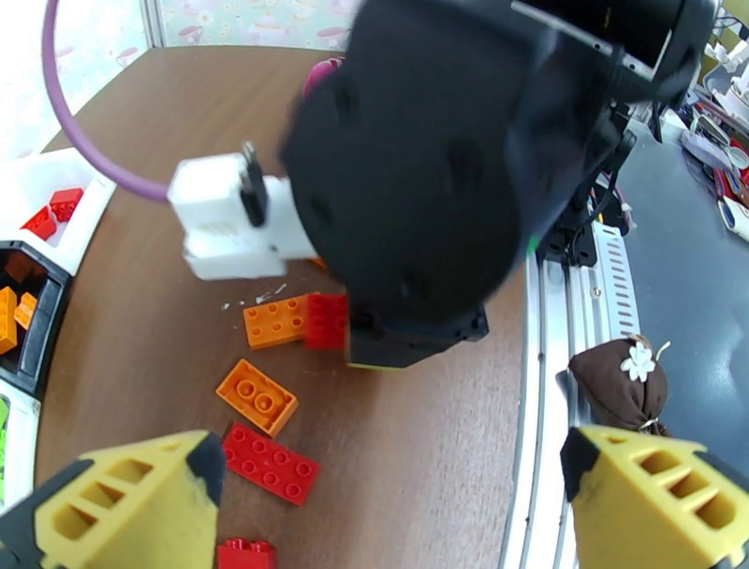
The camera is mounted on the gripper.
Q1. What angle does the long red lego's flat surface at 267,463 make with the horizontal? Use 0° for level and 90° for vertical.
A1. 2°

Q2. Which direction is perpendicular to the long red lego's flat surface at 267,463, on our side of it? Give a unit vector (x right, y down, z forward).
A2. x=0.11, y=-0.51, z=-0.85

